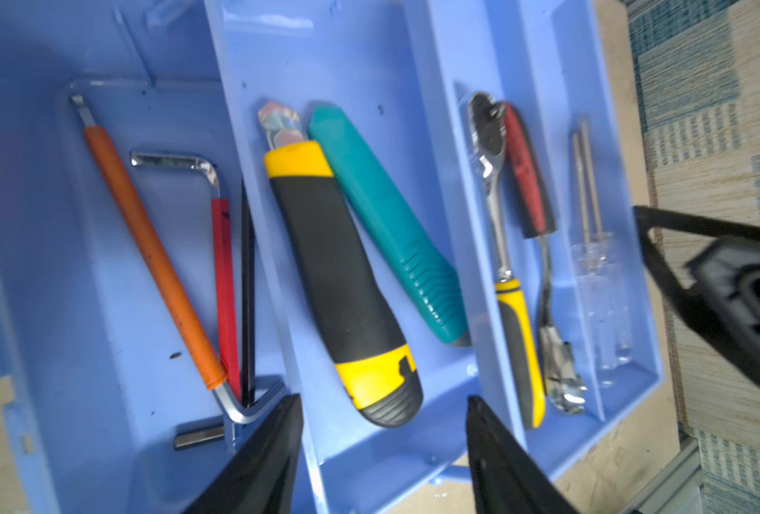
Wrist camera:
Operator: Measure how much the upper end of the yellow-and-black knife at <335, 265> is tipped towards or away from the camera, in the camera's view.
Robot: 2 degrees towards
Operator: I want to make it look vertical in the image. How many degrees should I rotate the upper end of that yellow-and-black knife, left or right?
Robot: turn it 21 degrees right
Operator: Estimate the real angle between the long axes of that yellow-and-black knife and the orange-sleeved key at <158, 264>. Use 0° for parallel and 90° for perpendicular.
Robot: 4 degrees
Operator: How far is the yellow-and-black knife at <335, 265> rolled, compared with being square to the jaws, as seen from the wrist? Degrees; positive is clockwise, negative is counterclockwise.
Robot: -24
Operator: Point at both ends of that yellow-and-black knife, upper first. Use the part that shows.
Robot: <270, 102> and <398, 426>
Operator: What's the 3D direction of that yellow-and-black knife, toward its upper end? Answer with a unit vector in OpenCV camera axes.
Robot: [-0.38, -0.92, -0.06]
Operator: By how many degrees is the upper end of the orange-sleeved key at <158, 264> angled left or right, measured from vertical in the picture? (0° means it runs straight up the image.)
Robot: 26 degrees left
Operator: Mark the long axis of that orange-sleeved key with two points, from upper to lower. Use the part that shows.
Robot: <87, 116> and <218, 386>
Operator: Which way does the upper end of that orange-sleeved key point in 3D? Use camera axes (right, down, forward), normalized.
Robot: [-0.39, -0.91, -0.14]
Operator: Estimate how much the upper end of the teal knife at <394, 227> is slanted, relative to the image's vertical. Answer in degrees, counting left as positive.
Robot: 32
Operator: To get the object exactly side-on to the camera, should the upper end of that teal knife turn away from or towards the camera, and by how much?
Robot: turn it 8 degrees away from the camera
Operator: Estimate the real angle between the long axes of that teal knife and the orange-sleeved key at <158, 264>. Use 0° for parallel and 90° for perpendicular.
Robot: 12 degrees
